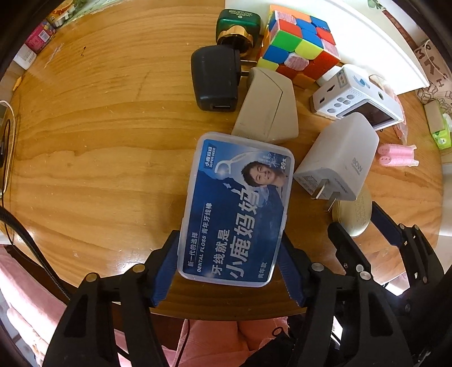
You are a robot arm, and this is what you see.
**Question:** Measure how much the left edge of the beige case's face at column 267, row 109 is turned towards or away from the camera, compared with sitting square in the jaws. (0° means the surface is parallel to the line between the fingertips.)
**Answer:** towards the camera by 6°

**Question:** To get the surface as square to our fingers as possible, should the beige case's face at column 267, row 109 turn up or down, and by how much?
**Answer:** turn it down by 13°

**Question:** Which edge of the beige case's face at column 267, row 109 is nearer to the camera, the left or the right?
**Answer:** the left edge

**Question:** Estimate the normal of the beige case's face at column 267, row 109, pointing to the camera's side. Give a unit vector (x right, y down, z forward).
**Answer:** [0.12, 0.01, -0.99]

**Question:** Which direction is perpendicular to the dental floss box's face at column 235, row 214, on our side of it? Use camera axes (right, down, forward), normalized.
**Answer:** [0.05, -0.06, -1.00]

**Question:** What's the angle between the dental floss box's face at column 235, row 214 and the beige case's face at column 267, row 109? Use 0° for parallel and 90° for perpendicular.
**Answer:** 6°

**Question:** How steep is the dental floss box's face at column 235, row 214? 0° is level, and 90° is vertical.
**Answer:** 3°

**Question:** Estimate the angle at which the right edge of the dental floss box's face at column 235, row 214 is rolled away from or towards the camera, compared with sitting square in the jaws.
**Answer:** away from the camera by 2°

